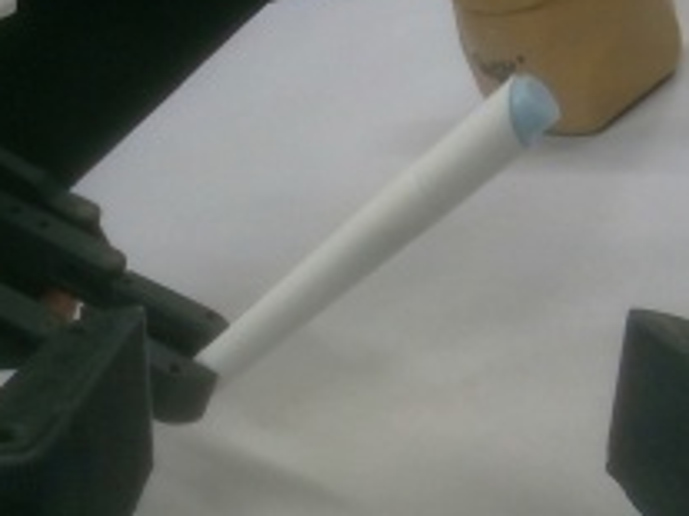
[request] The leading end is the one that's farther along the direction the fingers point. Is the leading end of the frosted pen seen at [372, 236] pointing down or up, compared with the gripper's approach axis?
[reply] down
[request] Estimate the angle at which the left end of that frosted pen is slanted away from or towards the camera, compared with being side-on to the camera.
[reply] away from the camera by 37°
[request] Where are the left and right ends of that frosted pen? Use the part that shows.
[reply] [209, 375] and [545, 88]
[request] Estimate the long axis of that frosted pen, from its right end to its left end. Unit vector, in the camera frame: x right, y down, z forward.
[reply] x=-0.61, y=0.52, z=0.59
